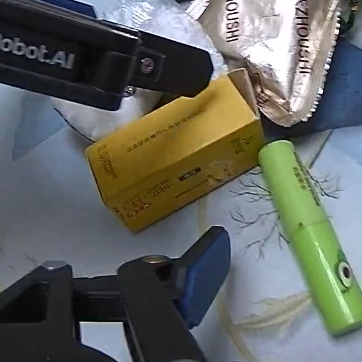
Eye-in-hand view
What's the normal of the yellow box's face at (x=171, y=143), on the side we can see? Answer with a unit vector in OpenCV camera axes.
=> (-0.27, -0.45, -0.85)
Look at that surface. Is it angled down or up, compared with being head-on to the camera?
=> up
